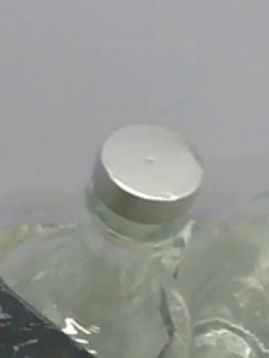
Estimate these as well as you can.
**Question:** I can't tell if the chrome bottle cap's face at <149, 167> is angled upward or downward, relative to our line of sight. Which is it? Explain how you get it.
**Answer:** Normal (right, down, forward): (0.19, -0.62, -0.76)
Result: Up

